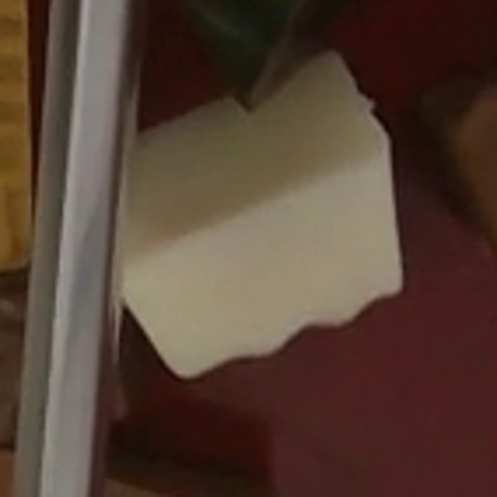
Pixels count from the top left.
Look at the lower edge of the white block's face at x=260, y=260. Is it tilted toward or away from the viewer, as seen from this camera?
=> away
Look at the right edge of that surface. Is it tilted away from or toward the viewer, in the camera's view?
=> away
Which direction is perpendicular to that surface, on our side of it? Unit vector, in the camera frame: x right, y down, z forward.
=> [0.17, 0.41, -0.90]
